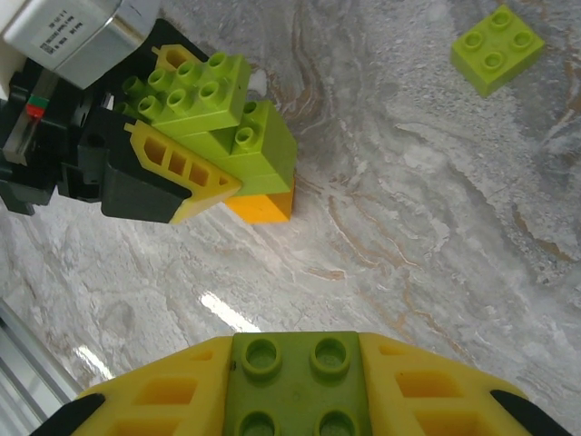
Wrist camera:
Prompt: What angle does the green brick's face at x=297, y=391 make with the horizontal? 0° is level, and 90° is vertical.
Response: 34 deg.

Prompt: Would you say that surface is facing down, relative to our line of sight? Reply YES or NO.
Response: NO

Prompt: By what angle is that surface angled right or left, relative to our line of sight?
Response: 2 deg left.

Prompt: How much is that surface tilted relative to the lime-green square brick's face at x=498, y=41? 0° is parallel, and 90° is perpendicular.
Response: 36 deg.

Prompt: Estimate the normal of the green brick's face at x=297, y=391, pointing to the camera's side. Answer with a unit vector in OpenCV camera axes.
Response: (-0.05, -0.57, -0.82)

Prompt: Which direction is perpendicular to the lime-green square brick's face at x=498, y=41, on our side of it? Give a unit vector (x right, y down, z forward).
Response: (-0.40, -0.08, -0.91)

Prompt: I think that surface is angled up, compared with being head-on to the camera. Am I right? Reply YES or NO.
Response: YES

